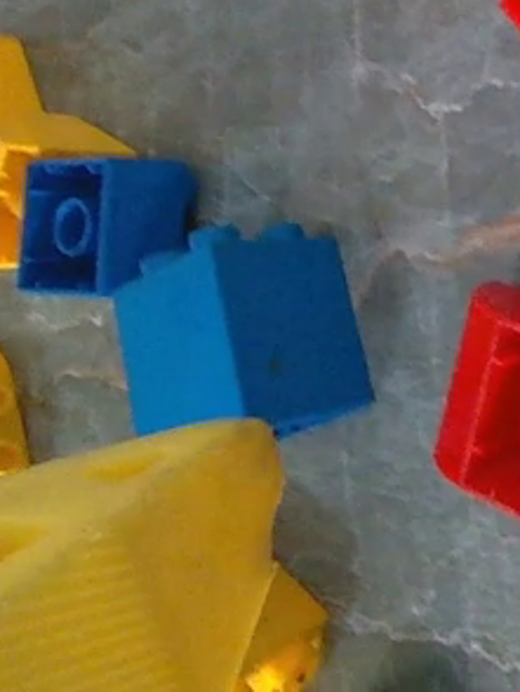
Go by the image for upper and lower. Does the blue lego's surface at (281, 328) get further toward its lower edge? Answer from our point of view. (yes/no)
No.

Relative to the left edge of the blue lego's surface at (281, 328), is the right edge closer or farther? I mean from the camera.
Farther.

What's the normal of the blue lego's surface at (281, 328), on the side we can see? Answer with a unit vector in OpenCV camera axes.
[0.57, -0.26, -0.78]

